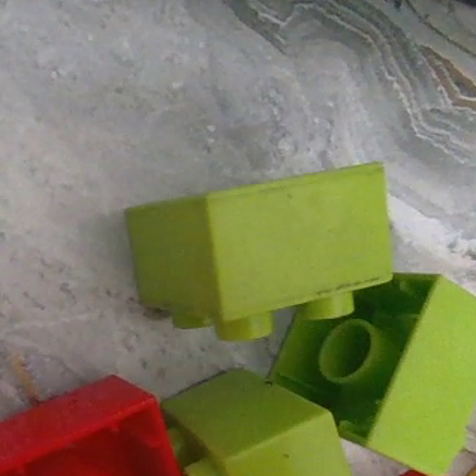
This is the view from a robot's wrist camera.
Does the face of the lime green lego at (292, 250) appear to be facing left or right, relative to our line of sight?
Right.
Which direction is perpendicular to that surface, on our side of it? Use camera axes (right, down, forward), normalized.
x=0.52, y=0.00, z=-0.86
